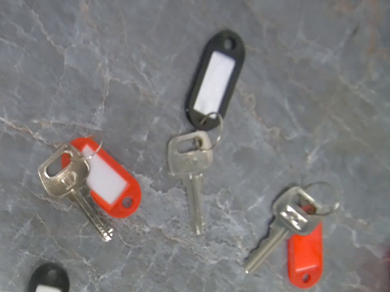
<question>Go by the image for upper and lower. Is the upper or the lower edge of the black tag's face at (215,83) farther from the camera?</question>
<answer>upper</answer>
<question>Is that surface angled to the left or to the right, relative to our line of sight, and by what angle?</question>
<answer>41 deg right</answer>
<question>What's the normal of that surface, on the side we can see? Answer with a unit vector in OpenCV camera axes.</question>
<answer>(0.60, -0.13, -0.79)</answer>
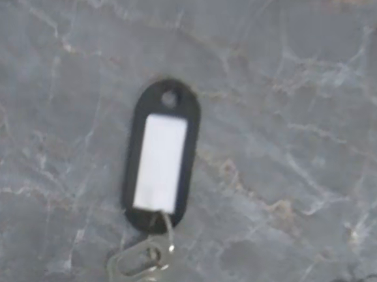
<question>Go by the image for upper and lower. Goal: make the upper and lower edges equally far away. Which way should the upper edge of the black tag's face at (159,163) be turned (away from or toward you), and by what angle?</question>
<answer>turn it 18 deg toward me</answer>
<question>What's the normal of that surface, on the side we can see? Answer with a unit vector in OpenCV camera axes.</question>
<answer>(0.38, -0.33, -0.86)</answer>
